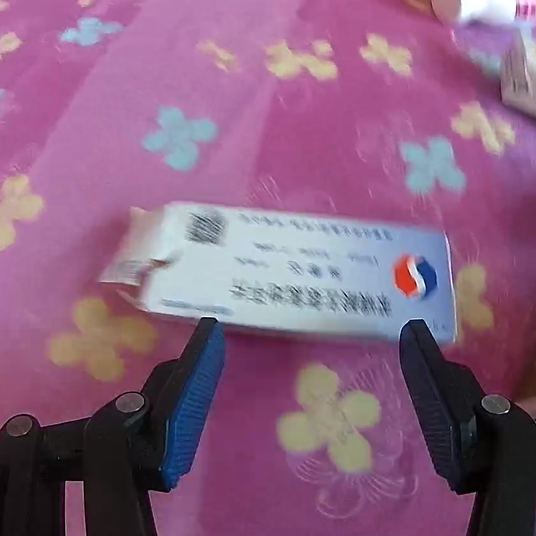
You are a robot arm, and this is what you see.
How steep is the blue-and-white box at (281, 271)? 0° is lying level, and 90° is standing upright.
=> 0 degrees.
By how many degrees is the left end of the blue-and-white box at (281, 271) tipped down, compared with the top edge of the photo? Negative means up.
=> -5
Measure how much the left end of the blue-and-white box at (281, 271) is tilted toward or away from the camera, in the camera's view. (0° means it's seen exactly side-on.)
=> 2 degrees toward the camera.
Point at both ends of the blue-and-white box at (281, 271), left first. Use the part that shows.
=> (103, 252) and (460, 284)
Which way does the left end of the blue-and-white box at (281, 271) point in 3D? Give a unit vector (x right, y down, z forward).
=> x=-1.00, y=-0.09, z=0.00
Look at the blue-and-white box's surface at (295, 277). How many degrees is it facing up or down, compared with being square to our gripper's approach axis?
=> 45 degrees up.
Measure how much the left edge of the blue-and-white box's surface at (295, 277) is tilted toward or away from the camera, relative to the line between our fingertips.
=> 7 degrees toward the camera.
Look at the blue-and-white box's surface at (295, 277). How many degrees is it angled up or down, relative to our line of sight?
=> 23 degrees up.
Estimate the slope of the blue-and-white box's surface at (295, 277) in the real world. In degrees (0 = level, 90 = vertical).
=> 1 degree.
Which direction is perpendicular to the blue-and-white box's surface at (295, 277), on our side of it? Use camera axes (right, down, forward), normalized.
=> x=0.04, y=-0.41, z=-0.91
